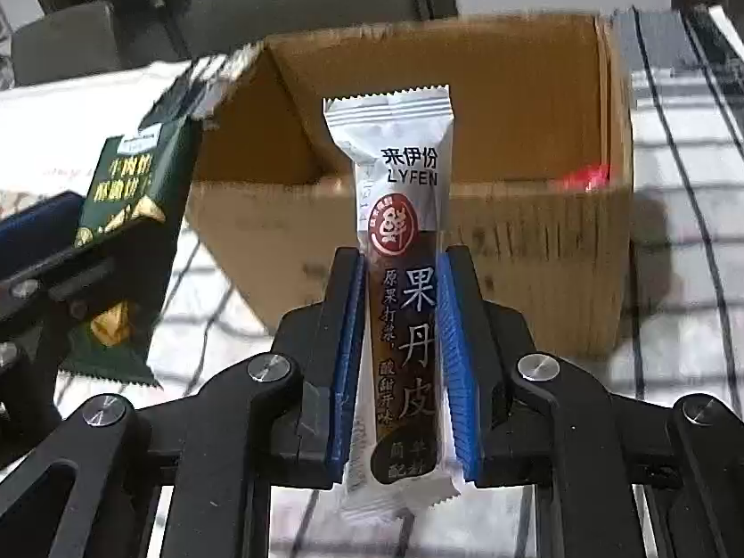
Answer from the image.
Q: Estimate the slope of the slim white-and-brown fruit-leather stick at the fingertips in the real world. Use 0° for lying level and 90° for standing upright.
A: 31 deg
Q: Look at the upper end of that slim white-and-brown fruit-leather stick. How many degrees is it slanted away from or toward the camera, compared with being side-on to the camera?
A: away by 4 deg
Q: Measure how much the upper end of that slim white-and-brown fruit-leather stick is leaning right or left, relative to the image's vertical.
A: 0 deg
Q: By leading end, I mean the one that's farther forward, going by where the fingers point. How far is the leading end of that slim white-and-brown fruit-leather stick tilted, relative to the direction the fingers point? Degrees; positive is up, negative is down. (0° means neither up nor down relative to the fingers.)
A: 52
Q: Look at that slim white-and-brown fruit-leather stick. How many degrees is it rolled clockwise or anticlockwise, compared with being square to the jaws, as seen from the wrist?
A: anticlockwise by 1 deg
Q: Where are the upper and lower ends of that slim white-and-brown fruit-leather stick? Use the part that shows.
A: <398, 87> and <401, 516>
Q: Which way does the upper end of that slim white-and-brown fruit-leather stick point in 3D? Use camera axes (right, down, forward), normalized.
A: (0.01, -1.00, 0.10)
